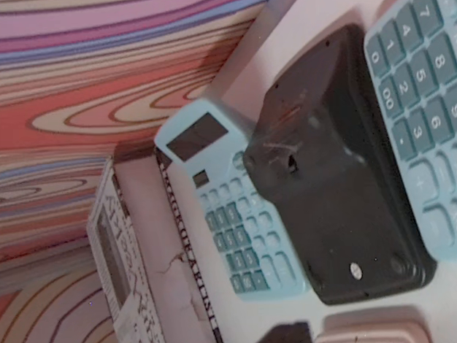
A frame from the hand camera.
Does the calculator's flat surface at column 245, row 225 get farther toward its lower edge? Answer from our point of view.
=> Yes.
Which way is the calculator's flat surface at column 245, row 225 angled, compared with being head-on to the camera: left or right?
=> Left.
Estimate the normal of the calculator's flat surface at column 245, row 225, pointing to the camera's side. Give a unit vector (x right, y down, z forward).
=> (-0.85, 0.35, -0.38)
